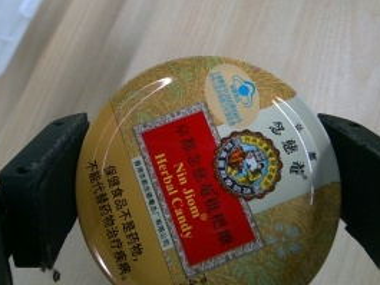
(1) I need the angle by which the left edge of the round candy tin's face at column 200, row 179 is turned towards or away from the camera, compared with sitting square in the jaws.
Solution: Away from the camera by 1°
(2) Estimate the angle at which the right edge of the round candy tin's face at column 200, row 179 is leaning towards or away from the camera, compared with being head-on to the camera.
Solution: Away from the camera by 4°
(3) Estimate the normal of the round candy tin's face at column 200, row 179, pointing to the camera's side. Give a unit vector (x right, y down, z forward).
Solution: [0.03, -0.08, -1.00]
